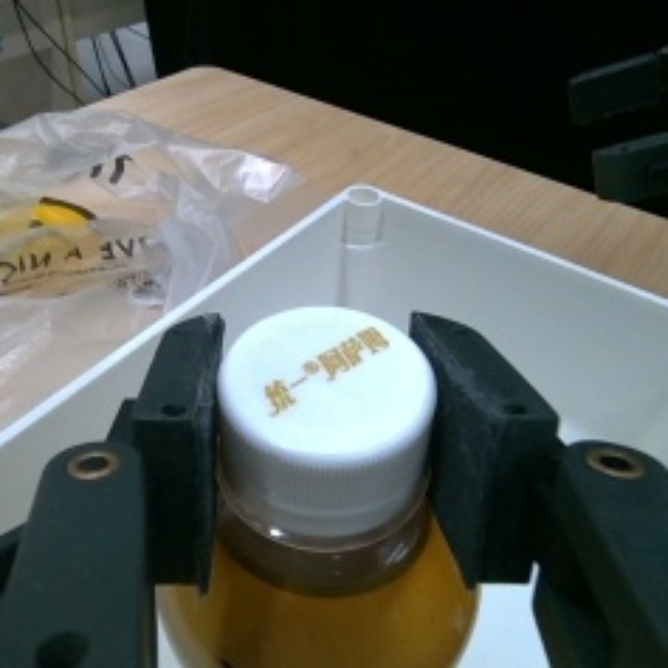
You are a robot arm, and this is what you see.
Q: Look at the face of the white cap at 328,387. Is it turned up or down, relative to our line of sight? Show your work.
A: Normal (right, down, forward): (0.07, -0.80, -0.60)
Result: up
